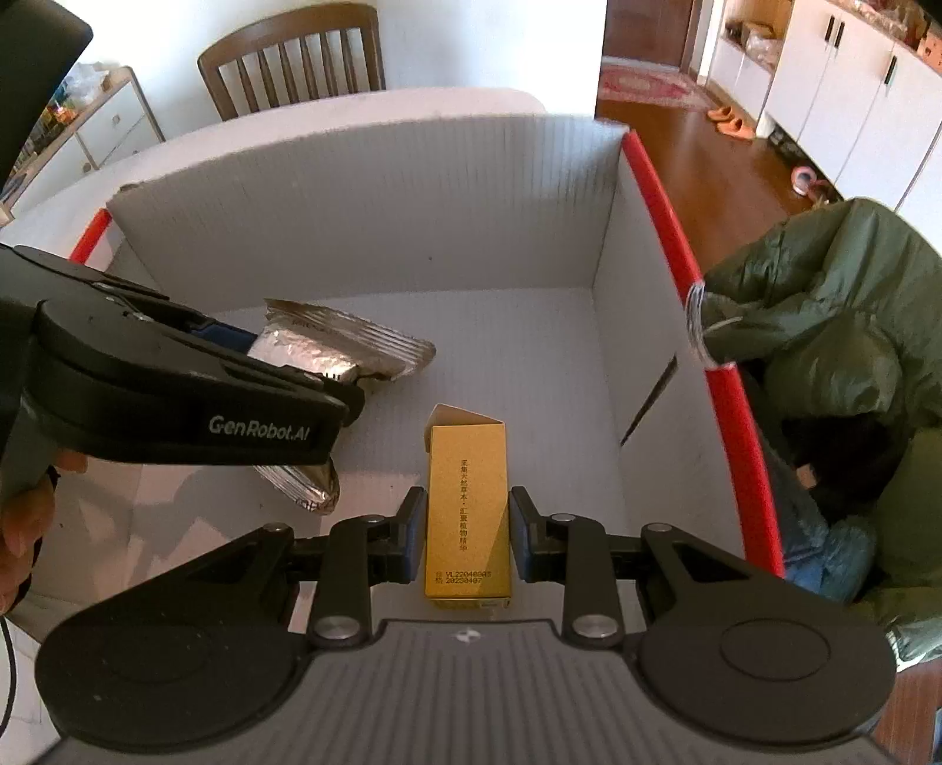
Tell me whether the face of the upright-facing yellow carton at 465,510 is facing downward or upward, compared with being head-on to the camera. up
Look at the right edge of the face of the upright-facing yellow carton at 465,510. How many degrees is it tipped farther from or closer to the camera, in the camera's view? 4° closer
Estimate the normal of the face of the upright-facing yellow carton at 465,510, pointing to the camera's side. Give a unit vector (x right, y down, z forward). (-0.05, -0.58, -0.81)
